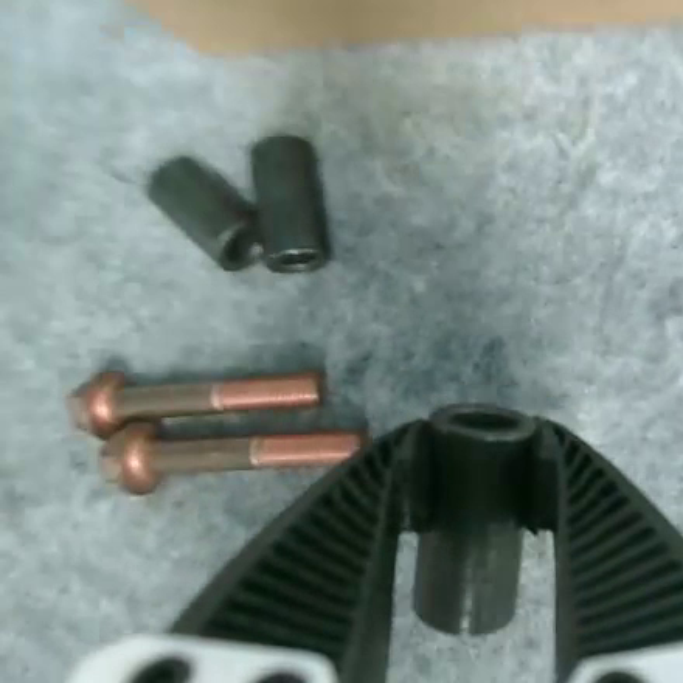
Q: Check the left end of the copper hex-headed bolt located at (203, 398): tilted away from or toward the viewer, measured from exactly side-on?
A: away
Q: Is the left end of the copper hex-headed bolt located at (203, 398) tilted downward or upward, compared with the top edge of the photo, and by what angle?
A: down by 4°
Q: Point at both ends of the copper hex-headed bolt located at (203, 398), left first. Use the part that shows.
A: (69, 408) and (321, 389)
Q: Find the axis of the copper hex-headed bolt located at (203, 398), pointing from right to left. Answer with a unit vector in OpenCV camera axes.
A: x=-0.90, y=0.08, z=0.43
